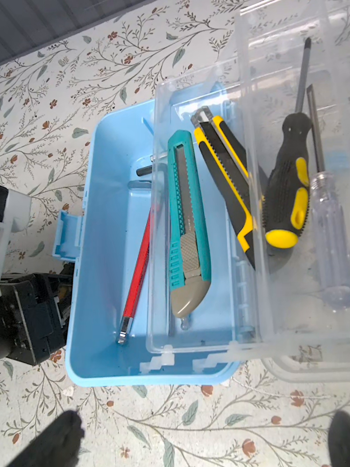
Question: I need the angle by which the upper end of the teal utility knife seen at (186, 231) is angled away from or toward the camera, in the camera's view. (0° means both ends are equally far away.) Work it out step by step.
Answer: Ends: upper (179, 130); lower (192, 328)
Axis, lower to upper (right, down, forward): x=-0.04, y=-0.87, z=0.49
Result: 32° away.

